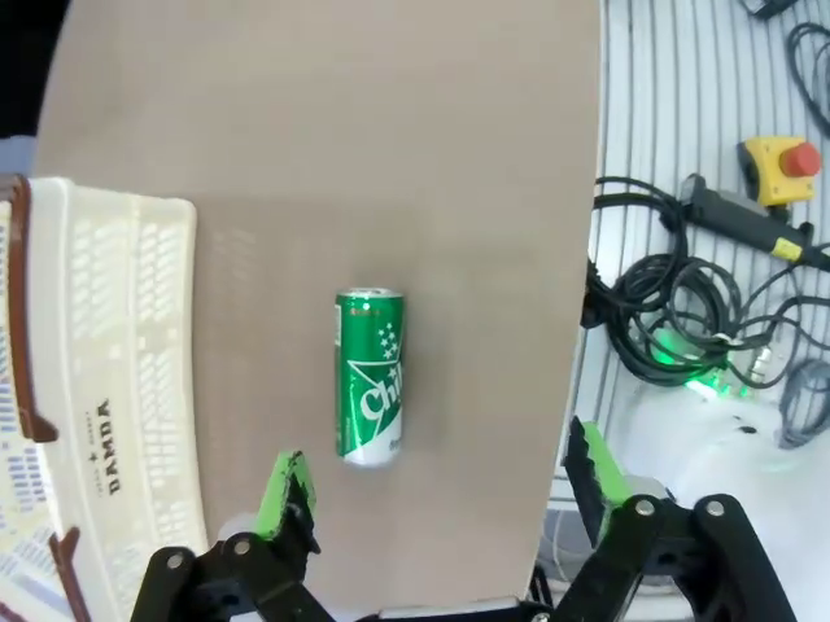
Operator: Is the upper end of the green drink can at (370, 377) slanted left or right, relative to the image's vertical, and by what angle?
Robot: 1 deg left
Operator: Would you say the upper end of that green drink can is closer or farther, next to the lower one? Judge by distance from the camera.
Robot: closer
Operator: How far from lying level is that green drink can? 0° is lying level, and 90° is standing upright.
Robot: 0 deg
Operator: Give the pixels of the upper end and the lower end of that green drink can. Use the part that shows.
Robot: (369, 288) and (372, 467)
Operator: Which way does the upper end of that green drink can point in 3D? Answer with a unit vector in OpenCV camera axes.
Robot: [0.01, -0.99, -0.12]
